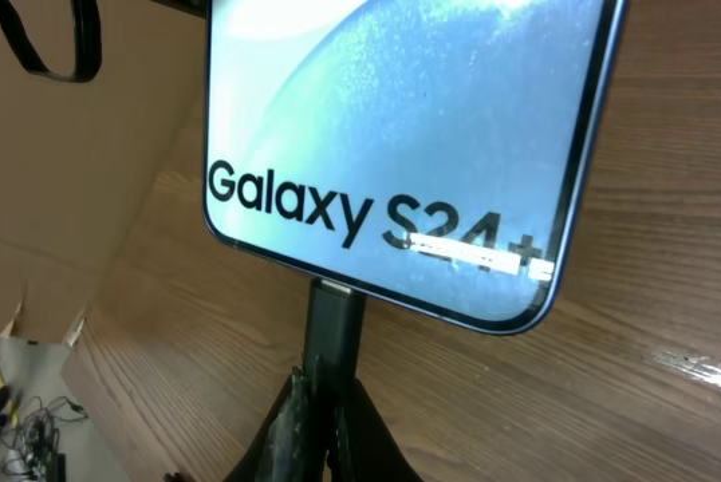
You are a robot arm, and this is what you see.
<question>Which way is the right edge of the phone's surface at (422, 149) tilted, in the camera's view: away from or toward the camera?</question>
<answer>toward the camera</answer>
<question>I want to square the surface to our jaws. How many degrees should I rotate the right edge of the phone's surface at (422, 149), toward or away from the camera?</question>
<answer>turn it away from the camera by 27 degrees</answer>
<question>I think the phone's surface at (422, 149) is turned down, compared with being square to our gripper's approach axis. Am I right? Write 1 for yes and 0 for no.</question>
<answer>0</answer>
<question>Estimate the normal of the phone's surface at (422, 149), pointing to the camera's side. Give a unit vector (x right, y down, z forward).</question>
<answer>[-0.41, 0.11, -0.91]</answer>
